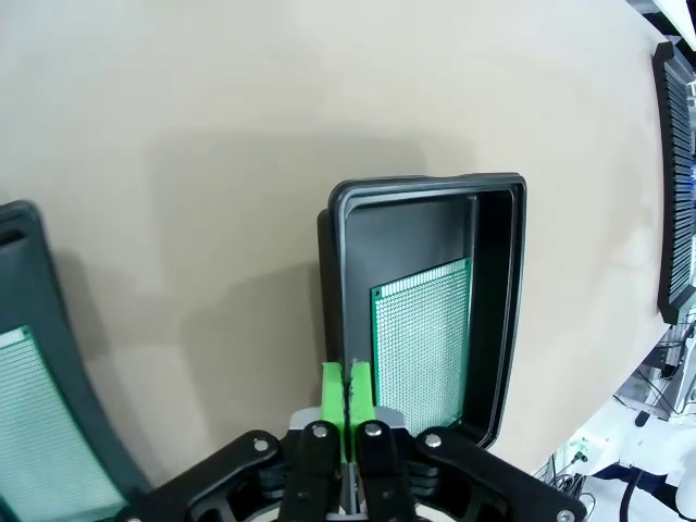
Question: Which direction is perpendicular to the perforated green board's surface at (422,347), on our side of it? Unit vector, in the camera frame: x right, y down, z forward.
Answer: x=0.53, y=0.20, z=-0.82

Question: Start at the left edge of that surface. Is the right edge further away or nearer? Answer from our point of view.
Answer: Further away

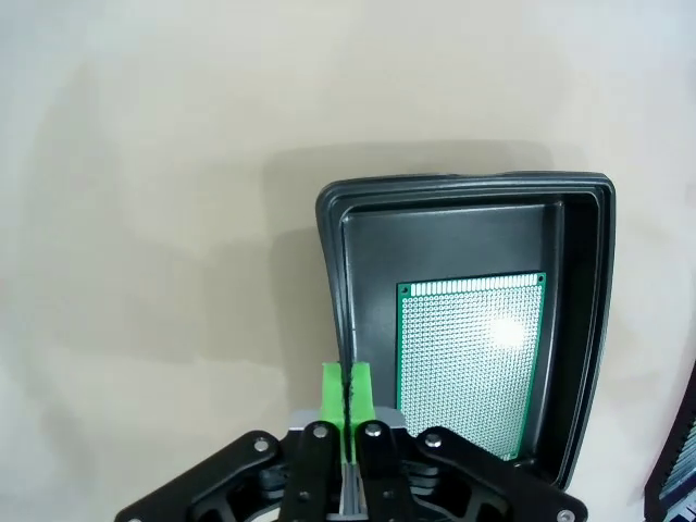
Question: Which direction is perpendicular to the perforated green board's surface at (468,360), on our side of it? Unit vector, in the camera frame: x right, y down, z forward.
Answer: x=0.12, y=0.24, z=-0.96

